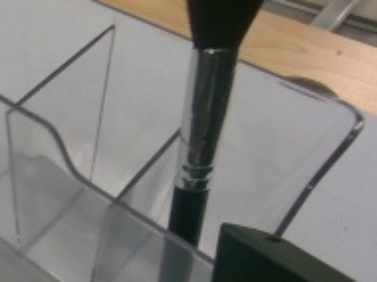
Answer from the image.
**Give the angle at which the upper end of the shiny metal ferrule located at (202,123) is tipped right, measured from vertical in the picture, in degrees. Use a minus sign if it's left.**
11

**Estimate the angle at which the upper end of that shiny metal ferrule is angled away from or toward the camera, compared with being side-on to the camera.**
Toward by 14 deg.

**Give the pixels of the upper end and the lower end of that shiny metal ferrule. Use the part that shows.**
(217,50) and (189,190)

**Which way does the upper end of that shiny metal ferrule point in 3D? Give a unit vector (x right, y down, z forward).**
(0.14, -0.95, -0.28)

